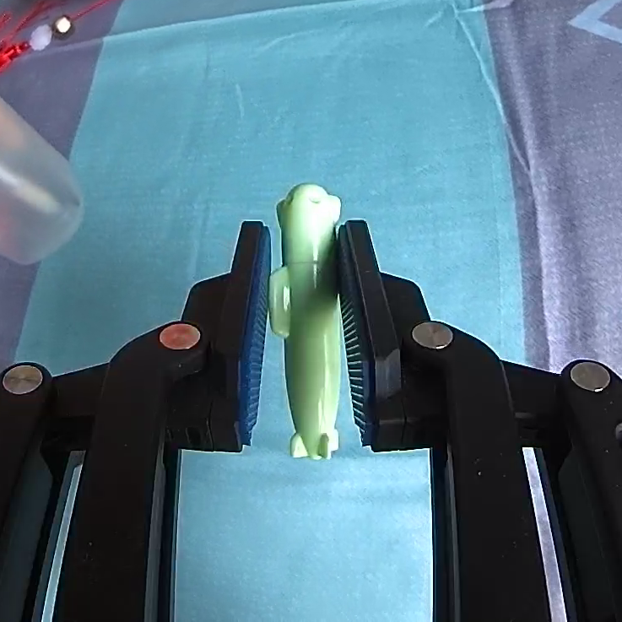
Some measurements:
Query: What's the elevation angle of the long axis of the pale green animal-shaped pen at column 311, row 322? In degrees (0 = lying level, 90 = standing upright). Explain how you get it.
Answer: Ends: upper column 306, row 183; lower column 315, row 460
Axis, lower to upper (right, down, forward): [-0.03, -0.99, -0.17]
Up: [-0.23, -0.20, -0.95]
Result: 22°
